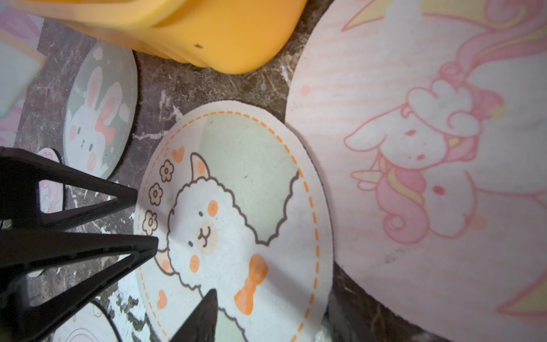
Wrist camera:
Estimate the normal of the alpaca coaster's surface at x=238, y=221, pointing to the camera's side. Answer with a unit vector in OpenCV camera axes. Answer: x=-0.44, y=-0.10, z=-0.89
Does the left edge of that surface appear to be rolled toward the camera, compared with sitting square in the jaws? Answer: no
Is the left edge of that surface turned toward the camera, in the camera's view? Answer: no
